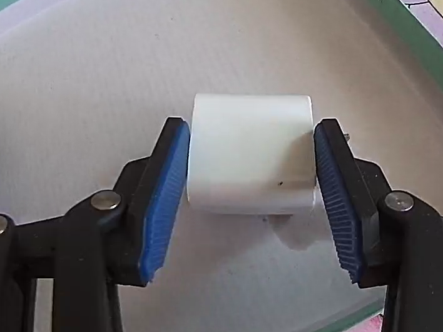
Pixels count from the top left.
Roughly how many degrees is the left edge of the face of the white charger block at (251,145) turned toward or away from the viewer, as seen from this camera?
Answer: 1 degree away
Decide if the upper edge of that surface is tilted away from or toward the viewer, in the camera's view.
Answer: away
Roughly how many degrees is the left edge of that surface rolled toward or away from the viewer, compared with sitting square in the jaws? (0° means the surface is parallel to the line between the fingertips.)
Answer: 2 degrees away
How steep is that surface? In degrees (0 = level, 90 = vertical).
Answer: 10 degrees
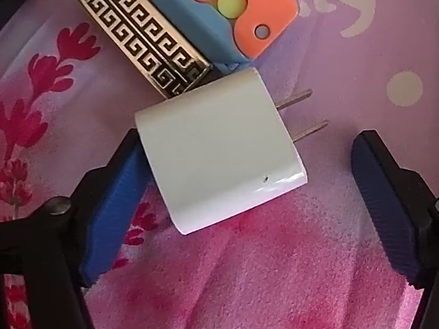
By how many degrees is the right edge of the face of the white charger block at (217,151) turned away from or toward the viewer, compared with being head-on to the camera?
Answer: 7 degrees toward
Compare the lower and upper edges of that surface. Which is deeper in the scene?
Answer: upper
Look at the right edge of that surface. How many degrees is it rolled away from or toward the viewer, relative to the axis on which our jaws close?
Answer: 2 degrees toward
